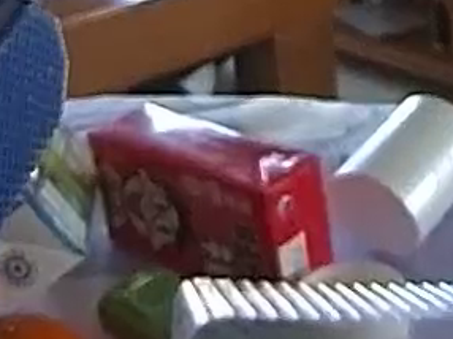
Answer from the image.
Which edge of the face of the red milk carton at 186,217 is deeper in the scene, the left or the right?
the left edge
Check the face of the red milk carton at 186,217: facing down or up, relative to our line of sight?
down
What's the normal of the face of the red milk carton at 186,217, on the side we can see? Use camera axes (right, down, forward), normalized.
x=-0.67, y=0.32, z=-0.67
